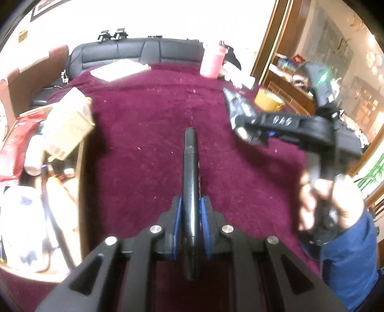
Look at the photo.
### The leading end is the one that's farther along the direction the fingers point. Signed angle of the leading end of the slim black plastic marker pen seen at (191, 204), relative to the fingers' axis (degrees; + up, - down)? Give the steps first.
Ends: upper (189, 127); lower (193, 280)
Axis, lower to upper (right, down, forward): [-0.02, -0.78, 0.63]
Fingers: [-0.01, -0.23, 0.97]
Result: 38

